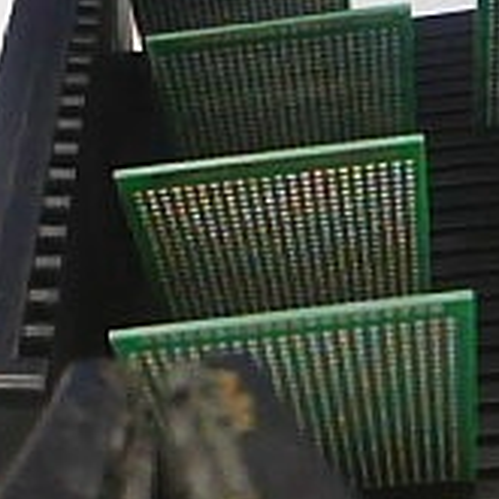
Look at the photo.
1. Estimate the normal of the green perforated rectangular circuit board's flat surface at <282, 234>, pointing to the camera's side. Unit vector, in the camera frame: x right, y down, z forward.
(0.12, 0.77, -0.63)
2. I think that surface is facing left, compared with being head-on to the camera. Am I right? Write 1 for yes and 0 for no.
0
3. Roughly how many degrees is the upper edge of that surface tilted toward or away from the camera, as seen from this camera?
50° toward
